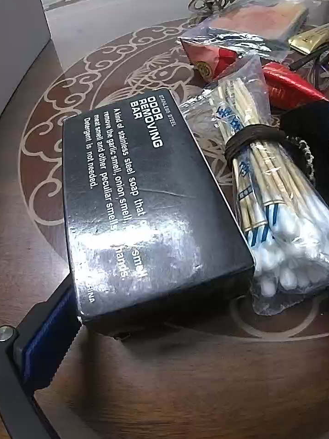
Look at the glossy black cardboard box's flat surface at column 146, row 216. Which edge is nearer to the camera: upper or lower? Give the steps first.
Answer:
Normal (right, down, forward): [-0.15, -0.49, -0.86]
Result: The lower edge
